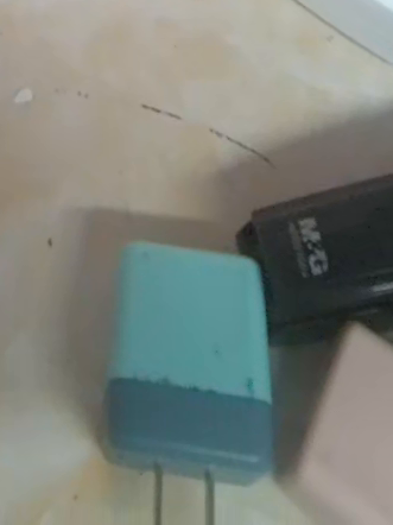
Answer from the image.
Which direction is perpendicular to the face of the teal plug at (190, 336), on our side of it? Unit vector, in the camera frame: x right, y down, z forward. (0.14, -0.31, -0.94)
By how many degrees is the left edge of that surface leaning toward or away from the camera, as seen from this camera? 8 deg toward
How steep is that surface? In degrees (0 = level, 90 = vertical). 3 deg
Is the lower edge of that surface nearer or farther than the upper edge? nearer
